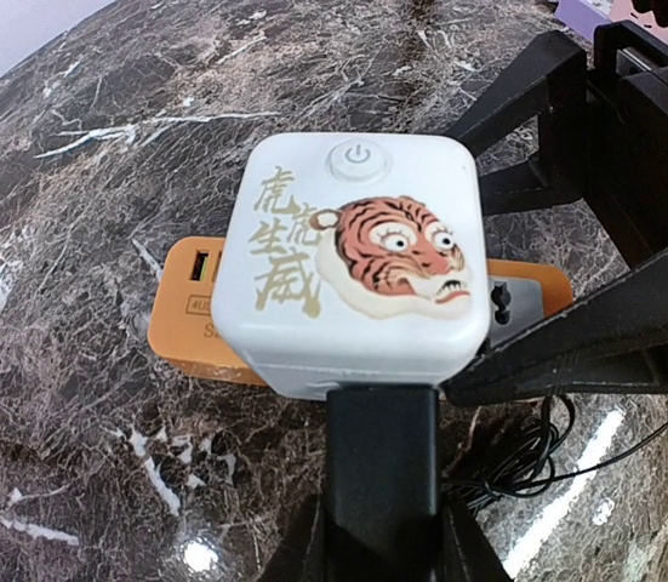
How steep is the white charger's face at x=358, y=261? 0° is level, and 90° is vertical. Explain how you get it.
Normal (right, down, forward): [-0.09, -0.42, -0.90]
Up: [-0.02, -0.39, -0.92]
Result: 4 degrees
